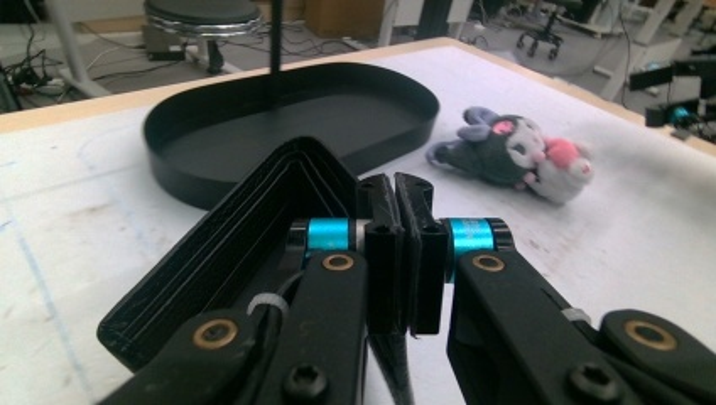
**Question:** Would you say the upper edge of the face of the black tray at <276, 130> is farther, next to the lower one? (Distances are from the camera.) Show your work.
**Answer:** Normal (right, down, forward): [0.17, -0.73, -0.66]
Result: Yep

